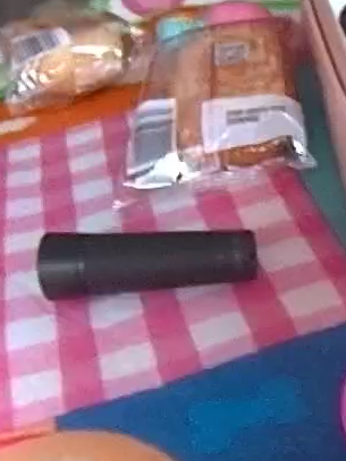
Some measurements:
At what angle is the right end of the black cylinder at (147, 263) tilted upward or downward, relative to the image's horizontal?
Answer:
Upward by 4°.
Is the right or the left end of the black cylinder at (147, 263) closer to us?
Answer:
The right end.
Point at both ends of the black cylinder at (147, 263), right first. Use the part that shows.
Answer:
(259, 256) and (35, 270)
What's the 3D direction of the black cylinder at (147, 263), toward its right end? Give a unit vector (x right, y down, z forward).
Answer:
[0.98, -0.06, -0.17]
